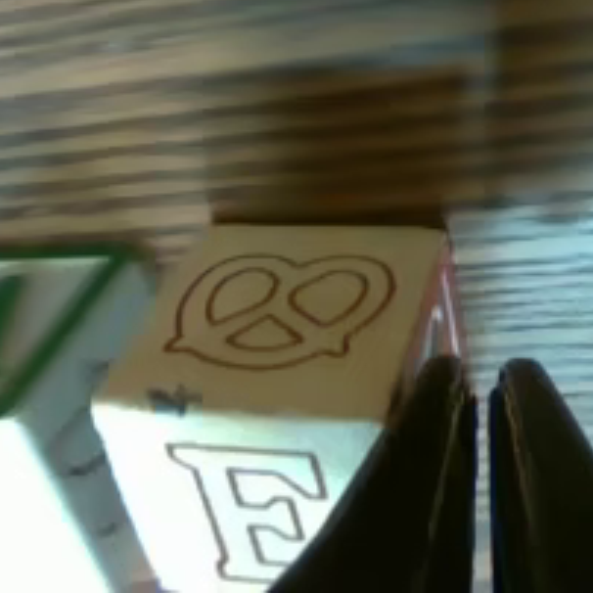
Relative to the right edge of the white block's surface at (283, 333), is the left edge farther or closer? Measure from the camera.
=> Farther
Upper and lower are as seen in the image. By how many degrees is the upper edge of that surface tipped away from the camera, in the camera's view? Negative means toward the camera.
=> 49
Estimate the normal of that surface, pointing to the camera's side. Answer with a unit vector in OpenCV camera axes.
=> [-0.21, -0.76, -0.61]
